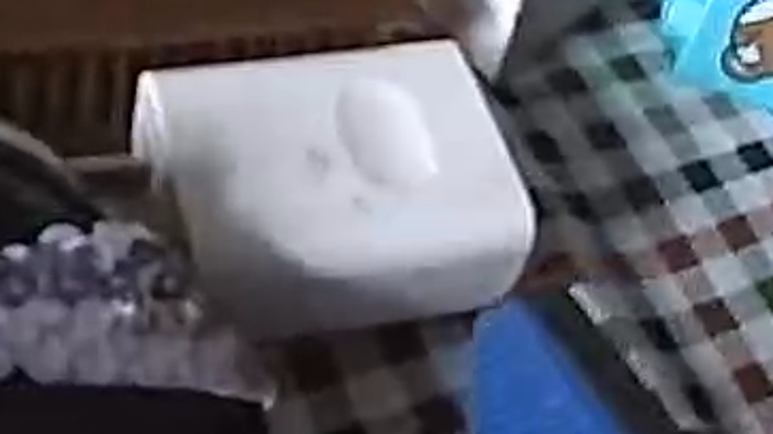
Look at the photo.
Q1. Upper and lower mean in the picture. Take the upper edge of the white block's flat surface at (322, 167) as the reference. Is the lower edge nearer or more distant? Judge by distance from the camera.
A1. Nearer

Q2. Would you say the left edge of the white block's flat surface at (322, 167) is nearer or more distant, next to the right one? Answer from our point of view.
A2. Nearer

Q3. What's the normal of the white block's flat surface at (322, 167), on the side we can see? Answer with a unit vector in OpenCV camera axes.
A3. [0.24, -0.56, -0.79]

